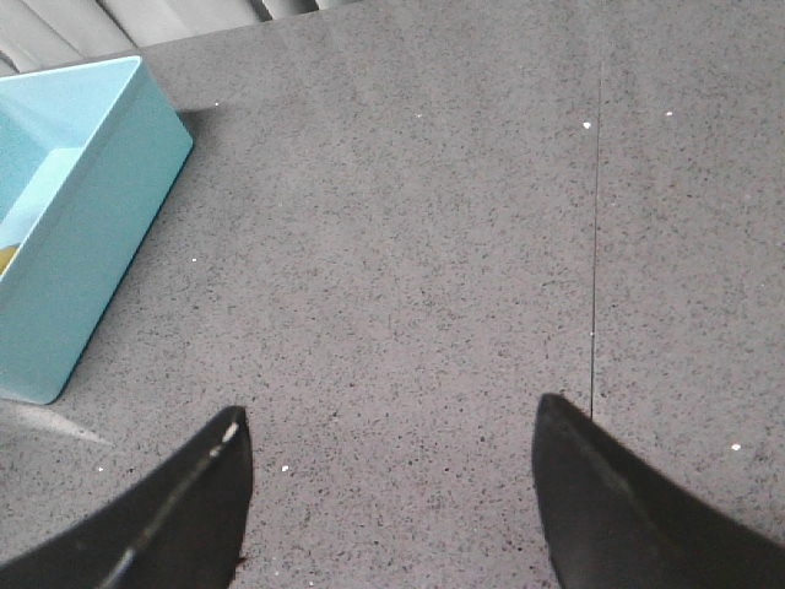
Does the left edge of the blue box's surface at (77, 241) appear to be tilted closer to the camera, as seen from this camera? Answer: yep
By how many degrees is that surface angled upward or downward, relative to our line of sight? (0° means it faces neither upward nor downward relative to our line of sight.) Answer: down by 4°
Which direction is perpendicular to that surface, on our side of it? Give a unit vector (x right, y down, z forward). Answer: x=0.94, y=0.09, z=-0.33
